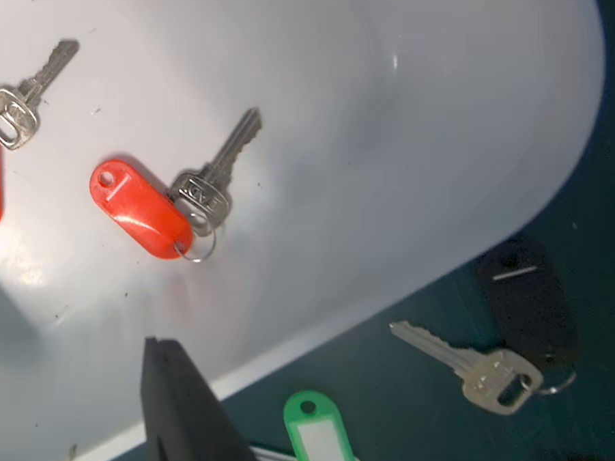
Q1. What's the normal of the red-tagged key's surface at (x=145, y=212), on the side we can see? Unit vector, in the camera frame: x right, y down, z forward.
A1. x=0.33, y=0.27, z=-0.91

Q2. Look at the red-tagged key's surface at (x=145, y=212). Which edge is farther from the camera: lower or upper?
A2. lower

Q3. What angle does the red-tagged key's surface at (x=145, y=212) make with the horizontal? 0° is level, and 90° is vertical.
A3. 5°

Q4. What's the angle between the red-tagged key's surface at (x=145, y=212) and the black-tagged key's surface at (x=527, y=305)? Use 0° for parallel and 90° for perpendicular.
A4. 4°

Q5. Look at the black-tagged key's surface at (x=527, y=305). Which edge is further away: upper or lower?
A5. lower

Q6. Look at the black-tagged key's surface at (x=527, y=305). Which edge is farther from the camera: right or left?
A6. right

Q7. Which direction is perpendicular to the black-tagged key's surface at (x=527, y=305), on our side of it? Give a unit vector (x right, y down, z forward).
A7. x=0.27, y=0.31, z=-0.91

